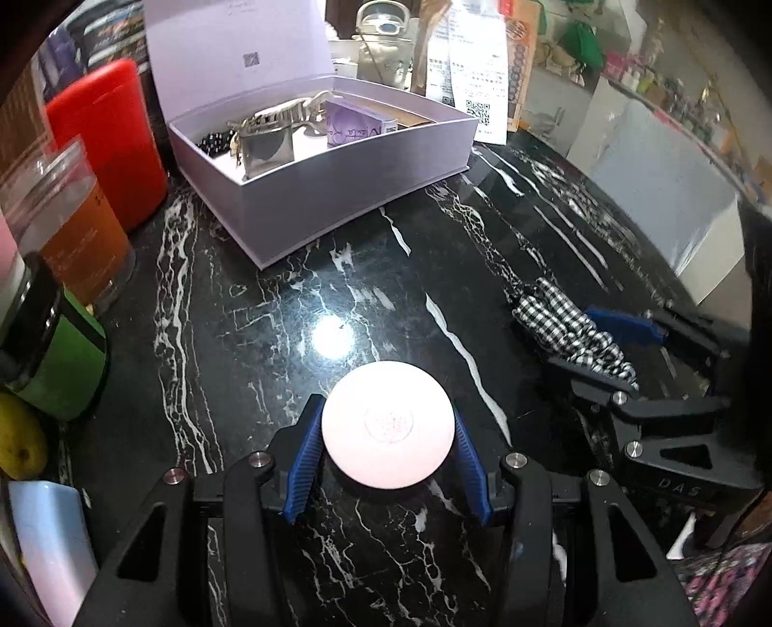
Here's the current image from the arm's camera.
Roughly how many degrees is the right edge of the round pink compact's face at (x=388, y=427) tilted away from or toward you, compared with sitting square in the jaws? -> 2 degrees away
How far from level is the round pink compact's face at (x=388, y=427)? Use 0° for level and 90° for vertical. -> 7 degrees
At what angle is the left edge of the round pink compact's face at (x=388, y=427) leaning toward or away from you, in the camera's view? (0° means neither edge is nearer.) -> 3 degrees toward
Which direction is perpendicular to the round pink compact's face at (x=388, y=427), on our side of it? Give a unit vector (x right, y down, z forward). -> x=0.05, y=-0.47, z=-0.88
